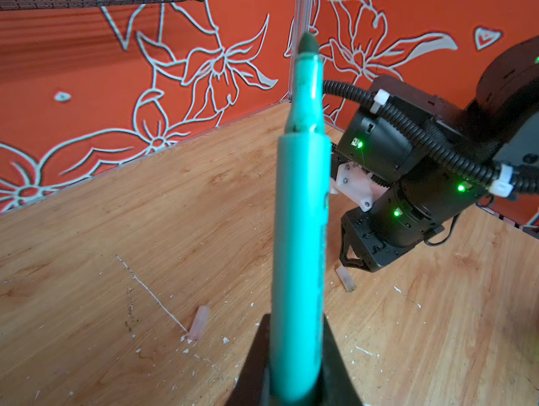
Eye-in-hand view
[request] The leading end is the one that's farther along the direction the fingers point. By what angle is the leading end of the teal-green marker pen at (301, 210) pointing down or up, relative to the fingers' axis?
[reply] 65 degrees up
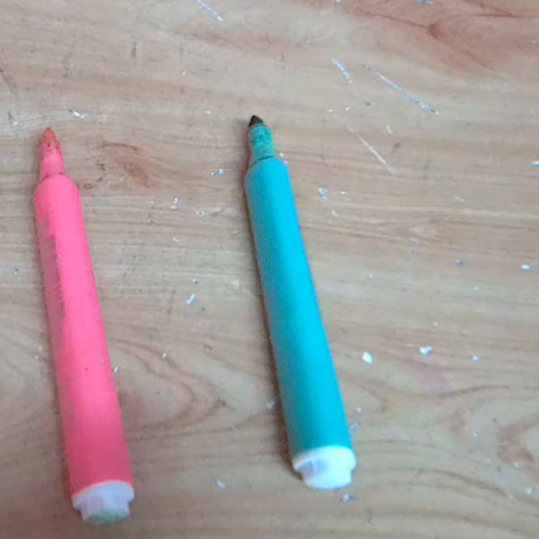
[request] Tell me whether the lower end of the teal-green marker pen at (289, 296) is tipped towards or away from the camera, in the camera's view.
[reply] towards
